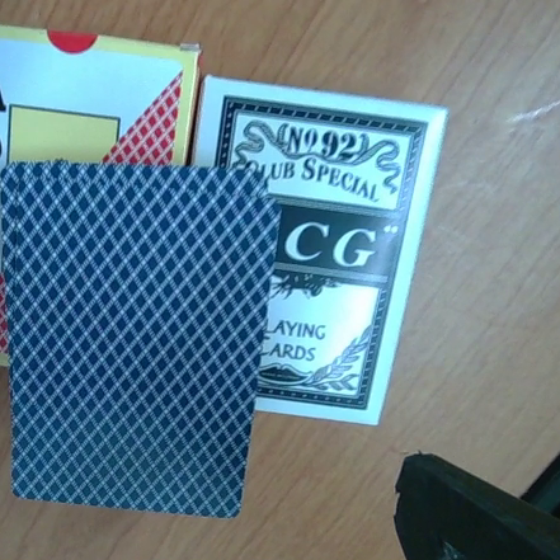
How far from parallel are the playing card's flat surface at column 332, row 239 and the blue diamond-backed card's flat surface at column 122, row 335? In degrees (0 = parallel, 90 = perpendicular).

1°

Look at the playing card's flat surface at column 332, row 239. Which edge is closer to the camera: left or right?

the left edge

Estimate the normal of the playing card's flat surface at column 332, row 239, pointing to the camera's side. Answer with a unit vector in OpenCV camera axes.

x=0.22, y=0.15, z=-0.96

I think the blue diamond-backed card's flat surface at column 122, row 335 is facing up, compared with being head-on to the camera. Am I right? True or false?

false

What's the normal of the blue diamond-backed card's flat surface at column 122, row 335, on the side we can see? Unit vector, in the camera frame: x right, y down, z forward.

x=0.20, y=0.16, z=-0.97

